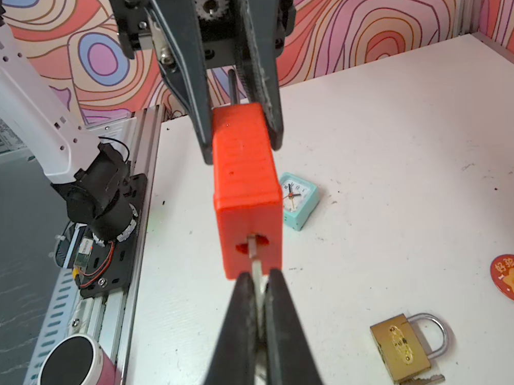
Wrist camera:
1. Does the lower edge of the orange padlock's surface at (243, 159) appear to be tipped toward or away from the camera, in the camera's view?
Toward the camera.
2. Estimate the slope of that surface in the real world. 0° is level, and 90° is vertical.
9°.
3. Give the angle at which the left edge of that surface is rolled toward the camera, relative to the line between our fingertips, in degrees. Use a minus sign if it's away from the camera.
-4
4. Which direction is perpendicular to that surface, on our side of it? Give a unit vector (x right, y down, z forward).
x=-0.07, y=-0.61, z=-0.79
